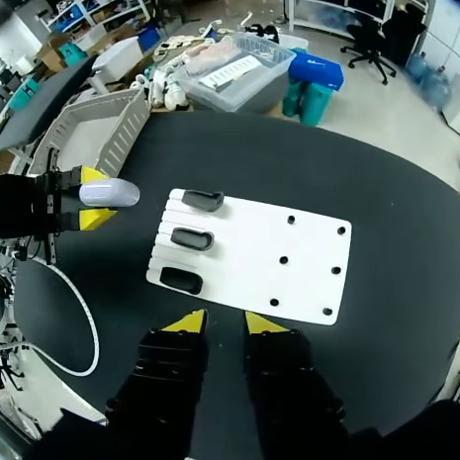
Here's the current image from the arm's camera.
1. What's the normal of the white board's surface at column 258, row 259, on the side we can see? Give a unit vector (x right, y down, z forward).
[-0.14, -0.24, -0.96]
